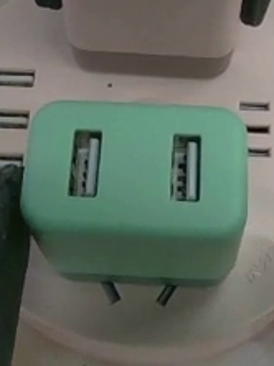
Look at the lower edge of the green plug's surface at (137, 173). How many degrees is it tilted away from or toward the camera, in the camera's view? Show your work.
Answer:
Normal (right, down, forward): [-0.04, -0.28, -0.96]
Result: 17° toward
